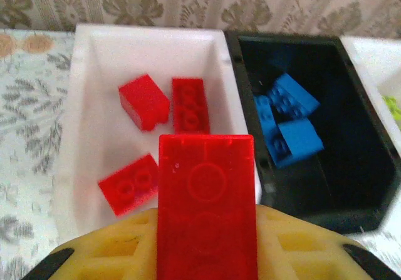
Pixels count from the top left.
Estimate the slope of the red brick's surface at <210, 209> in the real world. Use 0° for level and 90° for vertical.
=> 16 degrees
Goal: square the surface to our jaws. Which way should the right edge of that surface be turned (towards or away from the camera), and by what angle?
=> turn it towards the camera by 3 degrees
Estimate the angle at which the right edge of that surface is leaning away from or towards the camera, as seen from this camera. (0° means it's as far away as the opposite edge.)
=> away by 4 degrees
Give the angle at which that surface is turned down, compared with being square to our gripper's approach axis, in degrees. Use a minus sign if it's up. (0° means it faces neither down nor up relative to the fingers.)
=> -37
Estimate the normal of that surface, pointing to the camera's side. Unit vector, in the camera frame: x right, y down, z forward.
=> (0.03, -0.15, -0.99)
